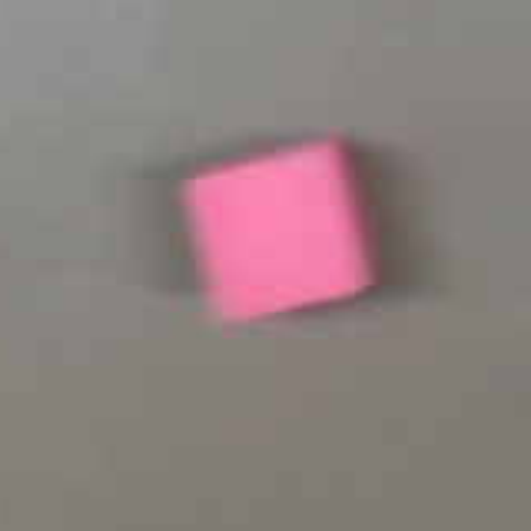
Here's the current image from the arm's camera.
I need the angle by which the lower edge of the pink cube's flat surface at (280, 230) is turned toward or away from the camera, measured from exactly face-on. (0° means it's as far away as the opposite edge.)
9° away from the camera.
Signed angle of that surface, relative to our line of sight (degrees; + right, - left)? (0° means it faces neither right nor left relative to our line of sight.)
-8
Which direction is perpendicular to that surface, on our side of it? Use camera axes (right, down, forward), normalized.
x=-0.15, y=0.18, z=-0.97
